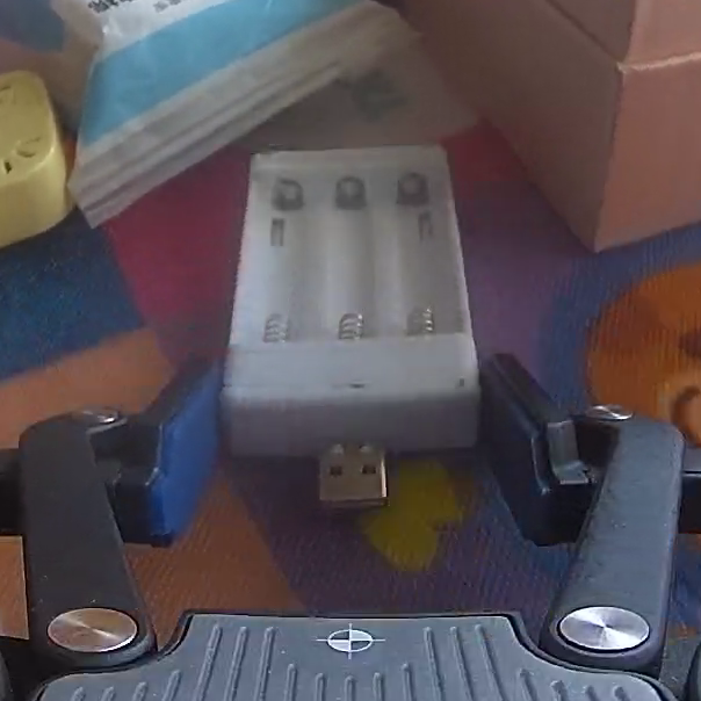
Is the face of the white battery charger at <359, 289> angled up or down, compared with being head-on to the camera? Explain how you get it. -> Normal (right, down, forward): [-0.05, -0.67, -0.74]
Result: up
